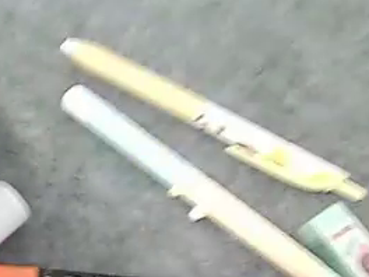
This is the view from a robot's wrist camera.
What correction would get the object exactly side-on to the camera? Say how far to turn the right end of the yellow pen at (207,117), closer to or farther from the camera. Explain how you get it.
Ends: right (360,201); left (65,39)
Axis, left to right (right, down, forward): x=0.86, y=0.51, z=-0.09
Result: turn it farther from the camera by 5°
